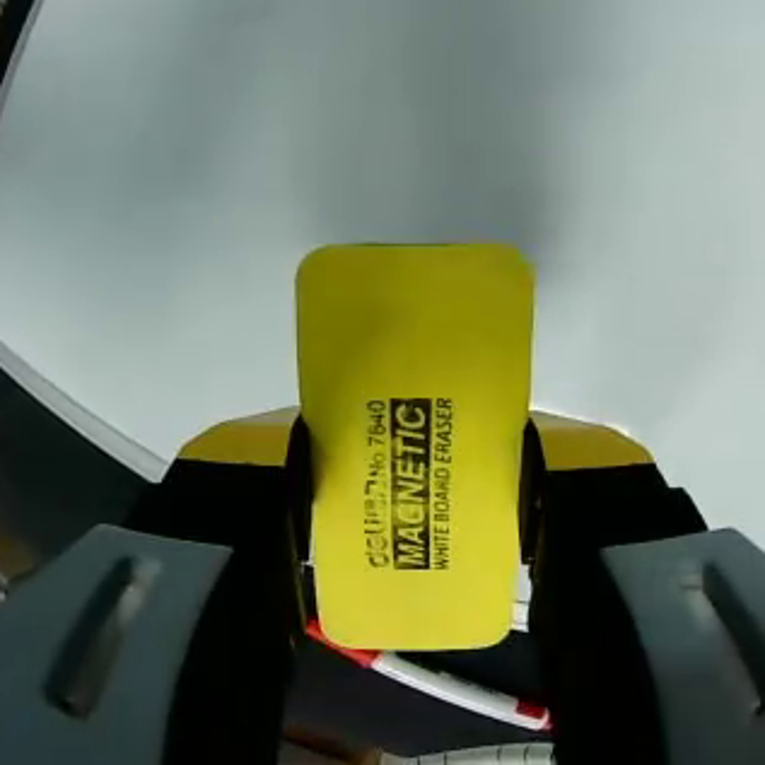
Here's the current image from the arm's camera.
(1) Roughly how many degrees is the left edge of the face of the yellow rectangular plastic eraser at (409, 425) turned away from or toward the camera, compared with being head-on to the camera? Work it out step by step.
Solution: Normal (right, down, forward): (-0.06, 0.18, -0.98)
Result: 1 degree away
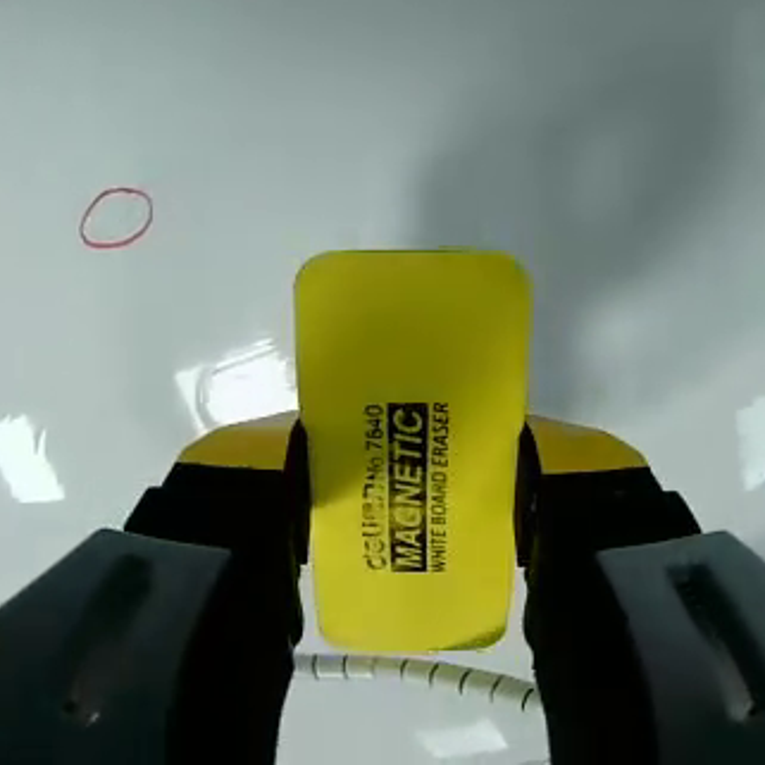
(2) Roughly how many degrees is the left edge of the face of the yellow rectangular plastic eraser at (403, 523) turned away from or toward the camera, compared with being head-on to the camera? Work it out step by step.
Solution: Normal (right, down, forward): (-0.07, 0.28, -0.96)
Result: 2 degrees away
